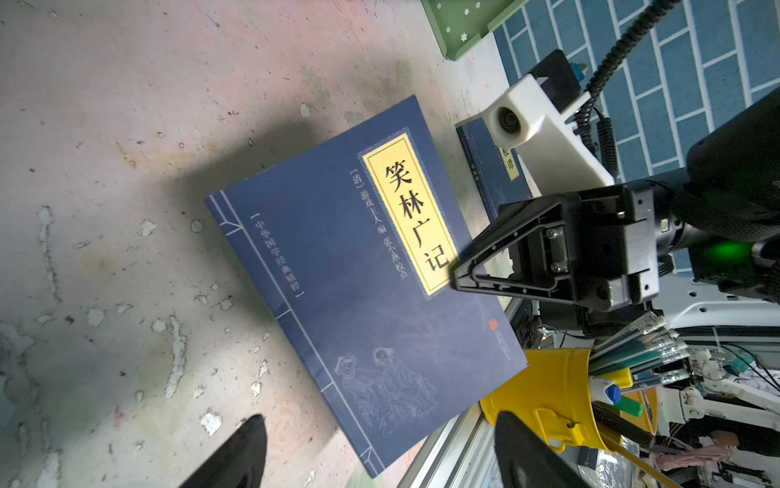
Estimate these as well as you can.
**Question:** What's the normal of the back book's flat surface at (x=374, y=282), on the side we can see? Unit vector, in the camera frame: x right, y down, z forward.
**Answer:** [0.32, -0.02, -0.95]

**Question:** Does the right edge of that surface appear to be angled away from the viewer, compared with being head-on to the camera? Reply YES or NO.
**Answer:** YES

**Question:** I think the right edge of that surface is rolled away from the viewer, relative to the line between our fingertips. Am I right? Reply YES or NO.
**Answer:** YES

